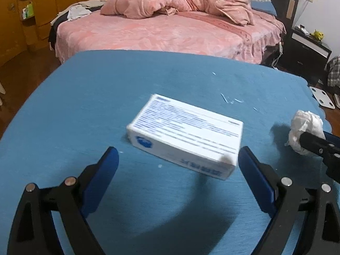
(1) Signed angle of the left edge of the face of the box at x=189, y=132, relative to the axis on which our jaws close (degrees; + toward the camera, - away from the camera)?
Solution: 3
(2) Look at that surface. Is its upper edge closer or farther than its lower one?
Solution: Farther
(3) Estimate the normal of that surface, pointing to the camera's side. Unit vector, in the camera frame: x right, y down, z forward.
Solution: [0.02, -0.62, -0.78]
